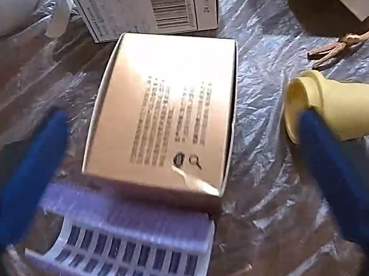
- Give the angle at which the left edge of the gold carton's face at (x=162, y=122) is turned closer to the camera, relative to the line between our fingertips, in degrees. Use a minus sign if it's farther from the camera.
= -6
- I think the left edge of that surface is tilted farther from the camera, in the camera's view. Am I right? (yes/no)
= Yes.
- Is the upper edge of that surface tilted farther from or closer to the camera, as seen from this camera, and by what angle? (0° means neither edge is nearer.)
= 20 degrees farther.
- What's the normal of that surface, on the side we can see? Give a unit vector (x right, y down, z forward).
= x=-0.08, y=-0.30, z=-0.95
